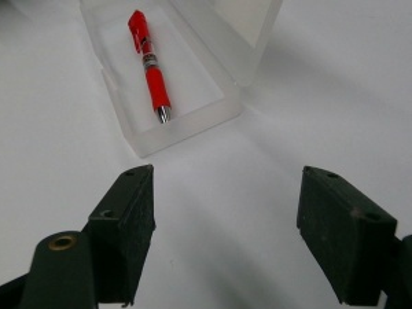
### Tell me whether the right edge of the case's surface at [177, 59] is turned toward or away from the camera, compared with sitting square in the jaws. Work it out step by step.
Normal (right, down, forward): [-0.16, -0.58, -0.80]
Line between the fingertips: [1.00, 0.01, 0.04]
Result: Toward the camera.

